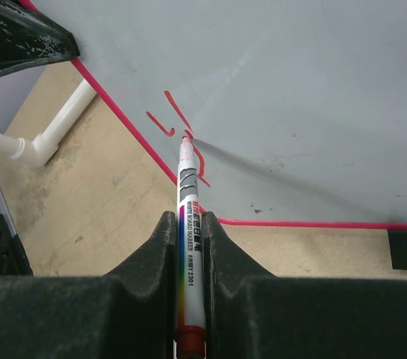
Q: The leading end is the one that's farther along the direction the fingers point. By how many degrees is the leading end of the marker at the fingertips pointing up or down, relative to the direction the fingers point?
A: down by 12°
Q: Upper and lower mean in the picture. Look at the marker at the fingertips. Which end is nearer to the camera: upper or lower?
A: lower
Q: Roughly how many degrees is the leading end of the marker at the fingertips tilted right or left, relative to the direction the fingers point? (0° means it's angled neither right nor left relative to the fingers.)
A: left by 2°
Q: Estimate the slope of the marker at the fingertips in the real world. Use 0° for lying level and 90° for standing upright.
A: 28°
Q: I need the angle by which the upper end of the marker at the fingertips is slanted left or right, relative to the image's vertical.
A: left by 1°
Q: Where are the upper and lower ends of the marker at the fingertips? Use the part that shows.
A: <186, 137> and <192, 358>
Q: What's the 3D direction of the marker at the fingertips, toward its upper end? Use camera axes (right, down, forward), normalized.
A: [-0.05, -0.55, 0.83]
